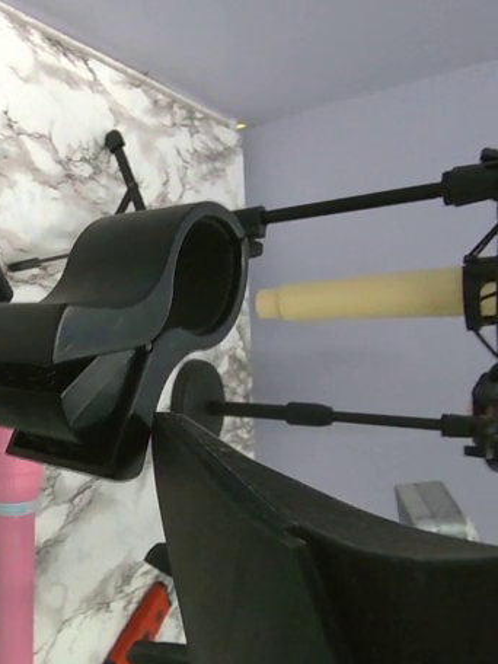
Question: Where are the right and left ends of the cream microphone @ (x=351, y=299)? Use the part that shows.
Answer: (x=463, y=289) and (x=255, y=307)

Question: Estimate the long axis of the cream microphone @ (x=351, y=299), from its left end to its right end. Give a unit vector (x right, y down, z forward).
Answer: (0.92, -0.05, -0.38)

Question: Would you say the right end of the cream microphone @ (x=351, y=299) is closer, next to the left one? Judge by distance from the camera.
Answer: yes

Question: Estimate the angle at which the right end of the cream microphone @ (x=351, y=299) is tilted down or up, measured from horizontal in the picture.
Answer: 5 degrees up

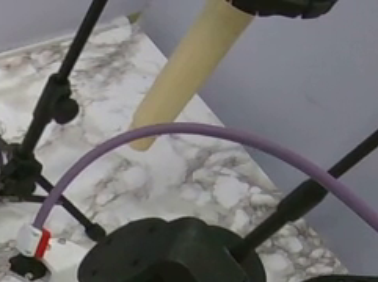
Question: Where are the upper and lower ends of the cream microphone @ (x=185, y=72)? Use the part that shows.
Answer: (x=239, y=5) and (x=138, y=132)

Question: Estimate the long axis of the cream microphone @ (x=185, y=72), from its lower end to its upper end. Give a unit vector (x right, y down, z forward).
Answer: (0.54, -0.59, -0.60)

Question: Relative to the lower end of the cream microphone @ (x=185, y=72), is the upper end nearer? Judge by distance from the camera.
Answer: yes

